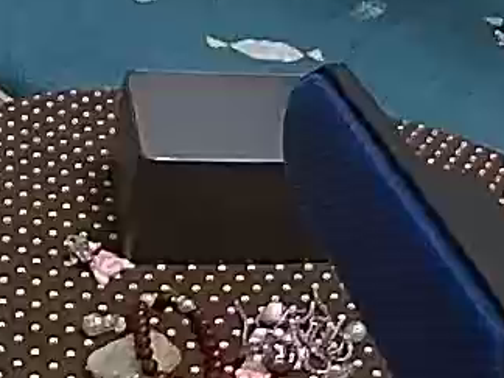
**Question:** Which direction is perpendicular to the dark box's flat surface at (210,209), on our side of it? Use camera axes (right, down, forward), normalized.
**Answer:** [0.20, 0.58, -0.79]

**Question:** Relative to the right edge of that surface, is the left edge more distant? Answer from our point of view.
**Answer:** No

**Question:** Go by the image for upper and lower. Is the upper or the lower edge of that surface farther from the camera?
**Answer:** Lower

